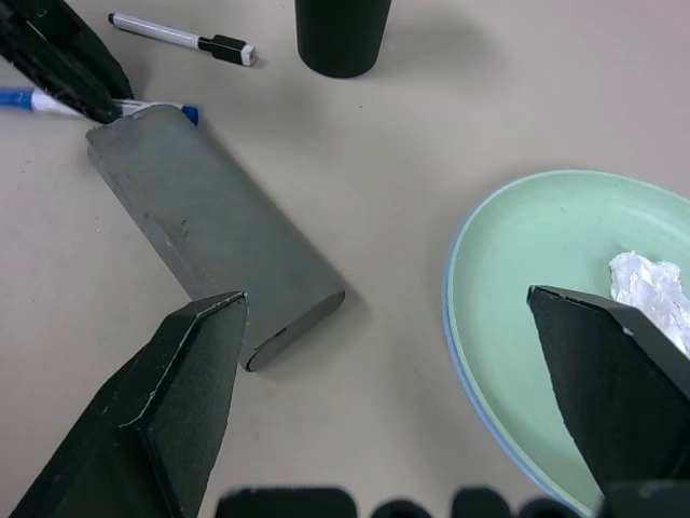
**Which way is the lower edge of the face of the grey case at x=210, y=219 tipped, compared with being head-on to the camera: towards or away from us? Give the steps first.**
Normal (right, down, forward): (0.16, -0.49, -0.86)
Result: towards us

